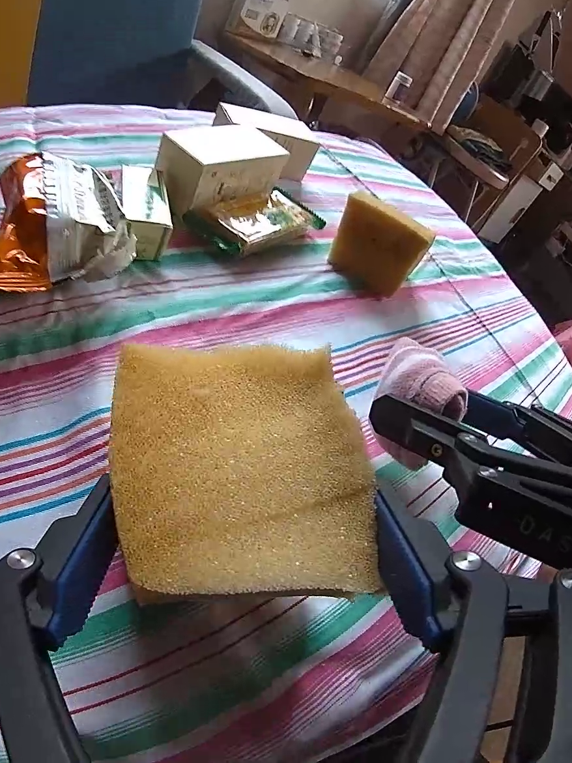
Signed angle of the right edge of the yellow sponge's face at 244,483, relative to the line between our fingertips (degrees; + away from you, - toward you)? 5
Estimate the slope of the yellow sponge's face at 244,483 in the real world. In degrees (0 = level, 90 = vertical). 13°
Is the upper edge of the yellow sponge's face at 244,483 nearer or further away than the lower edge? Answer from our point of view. Further away
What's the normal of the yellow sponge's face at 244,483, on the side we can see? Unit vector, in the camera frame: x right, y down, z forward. [0.19, -0.53, -0.82]
